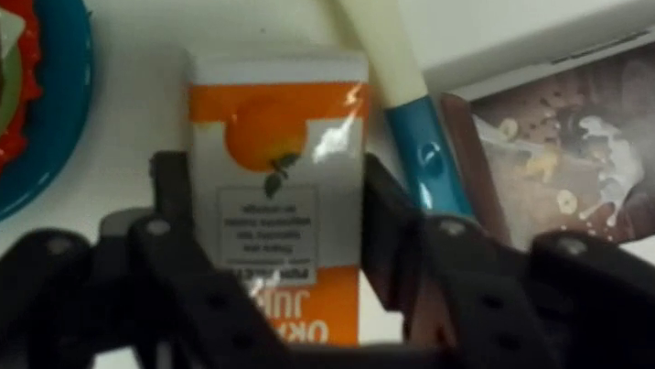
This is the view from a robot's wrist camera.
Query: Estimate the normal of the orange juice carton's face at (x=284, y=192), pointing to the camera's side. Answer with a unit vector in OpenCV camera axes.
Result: [0.20, 0.21, -0.96]
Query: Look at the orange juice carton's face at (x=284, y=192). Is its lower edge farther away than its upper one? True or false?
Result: True.
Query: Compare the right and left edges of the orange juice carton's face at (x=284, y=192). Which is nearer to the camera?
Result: The left edge.
